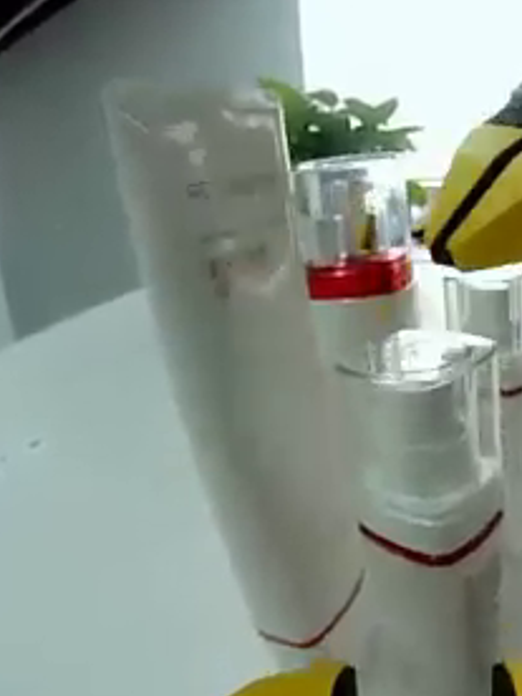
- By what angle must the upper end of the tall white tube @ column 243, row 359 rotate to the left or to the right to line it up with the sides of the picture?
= Turn it 12 degrees to the right.
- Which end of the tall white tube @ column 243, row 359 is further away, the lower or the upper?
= The lower end.
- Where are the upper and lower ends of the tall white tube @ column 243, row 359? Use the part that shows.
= column 196, row 64 and column 324, row 650
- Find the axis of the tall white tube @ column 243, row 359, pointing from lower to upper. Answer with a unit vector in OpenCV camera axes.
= (-0.21, -0.96, -0.20)
